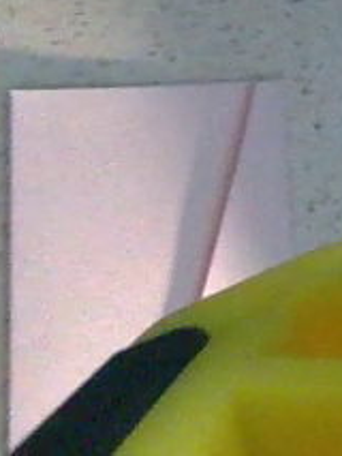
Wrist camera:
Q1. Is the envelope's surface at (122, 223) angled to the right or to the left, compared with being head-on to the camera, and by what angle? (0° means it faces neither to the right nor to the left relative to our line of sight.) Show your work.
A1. Normal (right, down, forward): x=0.48, y=-0.02, z=-0.88
Result: right by 26 degrees

